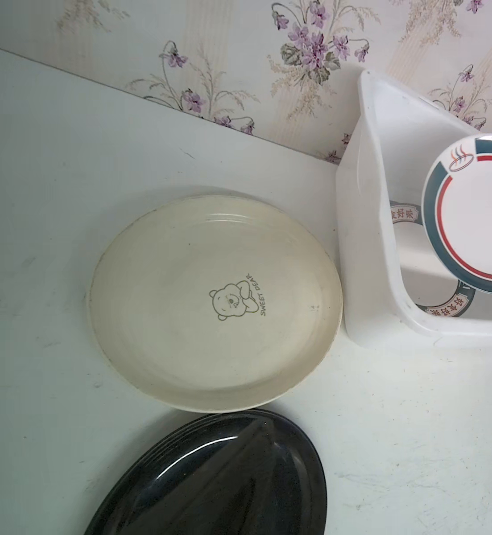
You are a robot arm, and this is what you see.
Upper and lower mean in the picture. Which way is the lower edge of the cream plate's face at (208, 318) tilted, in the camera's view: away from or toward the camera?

toward

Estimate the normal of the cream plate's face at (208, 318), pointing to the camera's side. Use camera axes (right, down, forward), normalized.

x=0.15, y=-0.42, z=-0.89

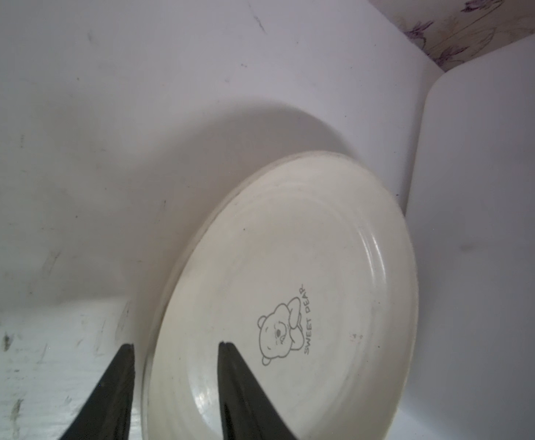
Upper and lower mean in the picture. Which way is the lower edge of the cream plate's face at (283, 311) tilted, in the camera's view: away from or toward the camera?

away

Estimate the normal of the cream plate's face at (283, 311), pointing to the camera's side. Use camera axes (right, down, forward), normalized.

x=0.66, y=0.10, z=-0.75

